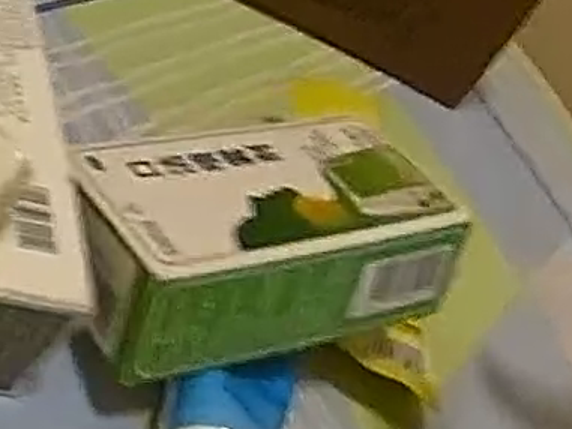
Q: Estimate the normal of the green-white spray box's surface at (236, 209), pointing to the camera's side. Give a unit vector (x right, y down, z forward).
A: x=0.30, y=-0.82, z=-0.48
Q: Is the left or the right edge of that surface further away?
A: the right edge
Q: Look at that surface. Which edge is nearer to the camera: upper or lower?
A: the lower edge
